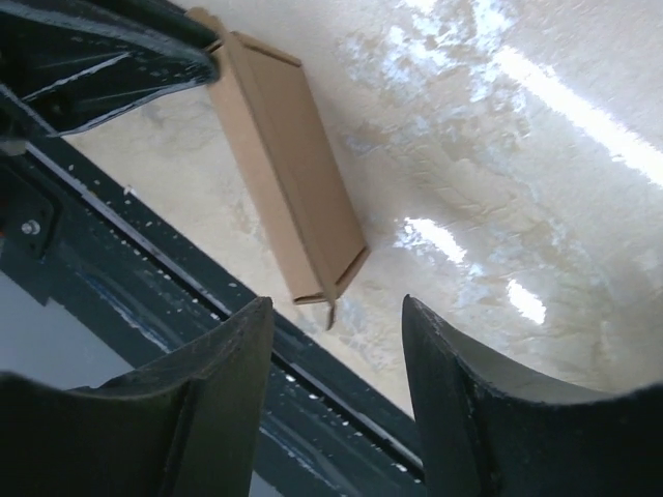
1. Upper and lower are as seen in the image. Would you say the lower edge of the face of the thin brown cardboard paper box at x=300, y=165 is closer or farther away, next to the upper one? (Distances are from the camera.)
Closer.
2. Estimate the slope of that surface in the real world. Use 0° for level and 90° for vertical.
89 degrees.
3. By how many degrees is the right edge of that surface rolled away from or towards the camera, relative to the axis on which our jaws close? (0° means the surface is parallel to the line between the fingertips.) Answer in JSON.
{"direction": "away", "degrees": 61}
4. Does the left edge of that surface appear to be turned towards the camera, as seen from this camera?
Yep.
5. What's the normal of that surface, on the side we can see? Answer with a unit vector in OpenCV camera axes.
(0.87, -0.26, -0.42)
